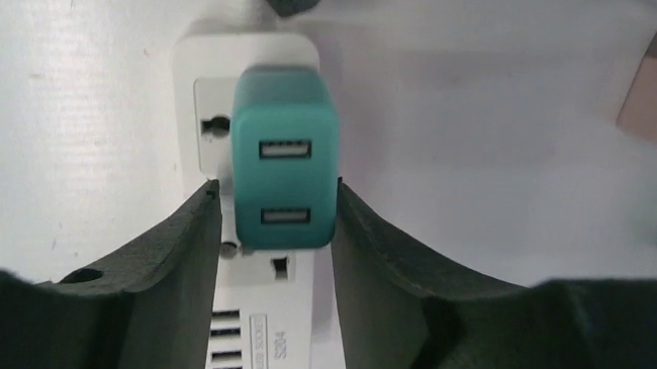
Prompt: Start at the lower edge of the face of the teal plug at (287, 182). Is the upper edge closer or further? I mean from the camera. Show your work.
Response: Normal (right, down, forward): (0.12, 0.39, -0.91)
Result: closer

